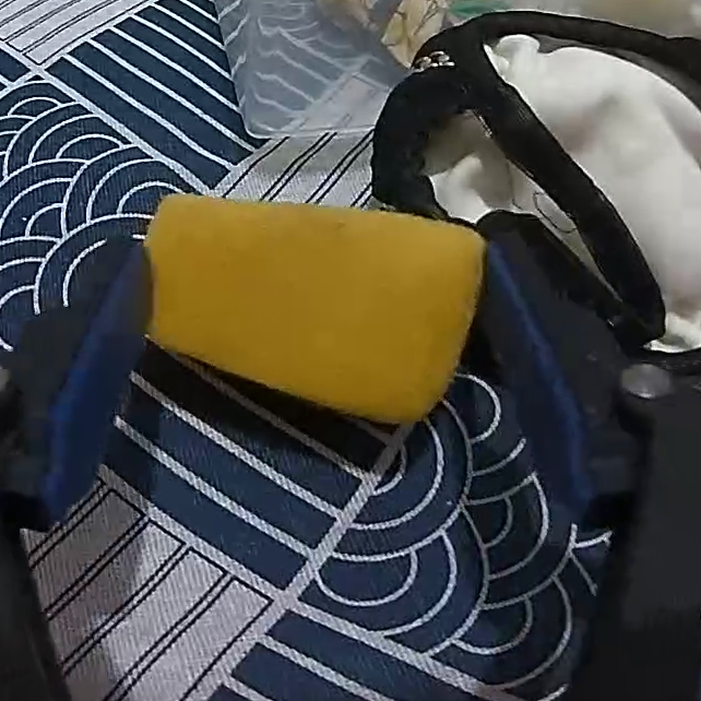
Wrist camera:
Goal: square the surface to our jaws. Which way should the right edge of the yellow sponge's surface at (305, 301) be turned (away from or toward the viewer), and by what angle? turn it away from the viewer by 15 deg
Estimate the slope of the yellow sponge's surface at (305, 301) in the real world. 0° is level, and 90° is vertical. 40 deg
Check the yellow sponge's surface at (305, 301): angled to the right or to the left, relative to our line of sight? left
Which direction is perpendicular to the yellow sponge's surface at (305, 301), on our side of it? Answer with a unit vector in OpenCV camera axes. [-0.20, 0.09, -0.98]
